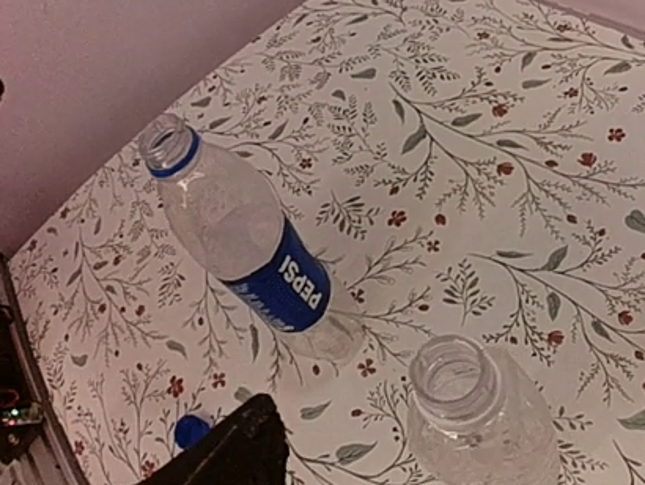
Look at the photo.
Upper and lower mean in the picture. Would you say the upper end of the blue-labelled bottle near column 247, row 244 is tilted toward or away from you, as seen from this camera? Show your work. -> Ends: upper column 149, row 125; lower column 354, row 354
Axis, lower to upper (right, down, forward): x=-0.43, y=-0.56, z=-0.71
Result: Toward me.
